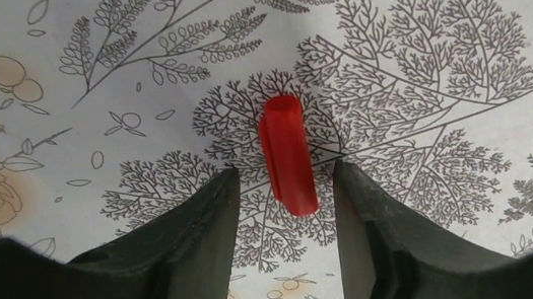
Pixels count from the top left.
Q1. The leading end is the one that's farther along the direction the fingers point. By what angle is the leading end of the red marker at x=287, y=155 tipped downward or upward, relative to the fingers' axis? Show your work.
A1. Ends: upper x=276, y=96; lower x=299, y=216
Axis, lower to upper (right, down, forward): x=-0.18, y=-0.85, z=-0.50
Fingers: x=0.04, y=-0.81, z=0.58
Result: 67 degrees upward.

